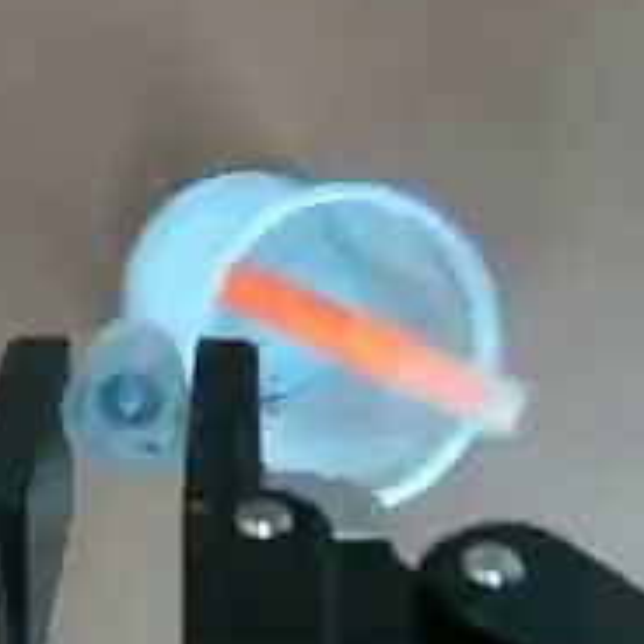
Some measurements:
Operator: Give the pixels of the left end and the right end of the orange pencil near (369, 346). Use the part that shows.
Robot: (225, 277) and (519, 417)
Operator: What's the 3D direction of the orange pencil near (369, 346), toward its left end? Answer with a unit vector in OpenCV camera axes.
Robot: x=-0.86, y=-0.39, z=0.32
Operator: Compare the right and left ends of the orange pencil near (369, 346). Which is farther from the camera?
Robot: left
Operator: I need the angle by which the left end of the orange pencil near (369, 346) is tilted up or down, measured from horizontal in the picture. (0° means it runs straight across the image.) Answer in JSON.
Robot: {"direction": "up", "degrees": 25}
